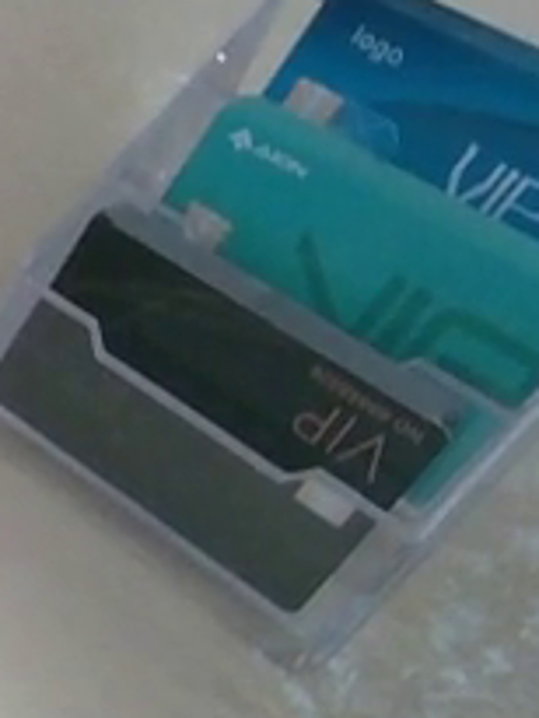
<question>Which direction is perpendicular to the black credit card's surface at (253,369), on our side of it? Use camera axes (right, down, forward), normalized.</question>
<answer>[-0.18, 0.01, -0.98]</answer>
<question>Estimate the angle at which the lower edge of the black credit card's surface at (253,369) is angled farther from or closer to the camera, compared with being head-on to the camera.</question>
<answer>farther by 1°</answer>
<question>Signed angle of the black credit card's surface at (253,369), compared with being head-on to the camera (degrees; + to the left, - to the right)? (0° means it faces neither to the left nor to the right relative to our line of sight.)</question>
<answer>11</answer>
